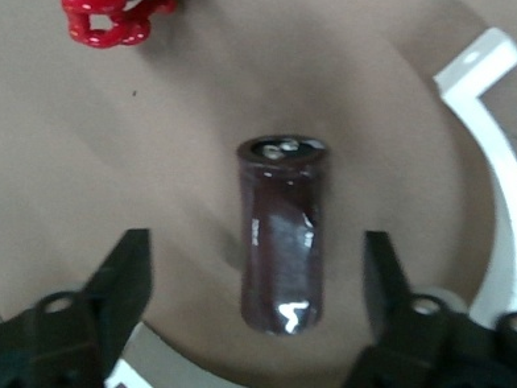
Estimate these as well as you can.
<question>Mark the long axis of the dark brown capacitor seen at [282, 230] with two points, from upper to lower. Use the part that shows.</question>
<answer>[279, 135] and [284, 334]</answer>
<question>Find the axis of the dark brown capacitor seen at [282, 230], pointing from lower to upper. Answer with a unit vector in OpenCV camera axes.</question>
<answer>x=-0.04, y=-0.93, z=-0.36</answer>
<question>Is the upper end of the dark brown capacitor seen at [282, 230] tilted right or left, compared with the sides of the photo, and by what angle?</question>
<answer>1° left.</answer>
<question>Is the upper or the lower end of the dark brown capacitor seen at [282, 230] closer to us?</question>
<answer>Upper.</answer>
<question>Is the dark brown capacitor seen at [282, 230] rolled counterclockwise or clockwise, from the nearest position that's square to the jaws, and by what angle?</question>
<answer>0°.</answer>
